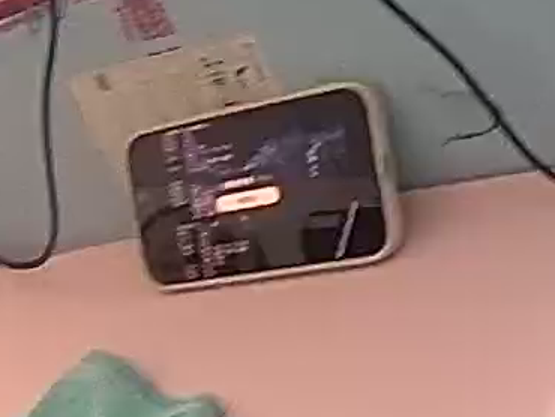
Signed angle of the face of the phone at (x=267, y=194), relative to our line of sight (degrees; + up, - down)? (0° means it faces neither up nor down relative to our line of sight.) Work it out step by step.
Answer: Normal (right, down, forward): x=-0.59, y=0.12, z=-0.80
Result: -8
